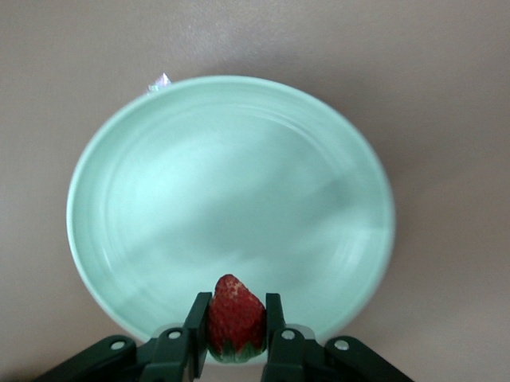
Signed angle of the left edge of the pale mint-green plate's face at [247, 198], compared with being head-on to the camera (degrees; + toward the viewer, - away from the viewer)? 0
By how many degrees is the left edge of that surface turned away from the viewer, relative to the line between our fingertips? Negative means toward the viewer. -2
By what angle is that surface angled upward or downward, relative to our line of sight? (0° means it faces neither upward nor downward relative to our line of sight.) Down by 21 degrees.
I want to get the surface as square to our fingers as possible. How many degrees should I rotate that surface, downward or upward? Turn it up by 15 degrees.
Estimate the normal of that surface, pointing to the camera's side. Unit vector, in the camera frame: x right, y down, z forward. [0.02, 0.34, -0.94]
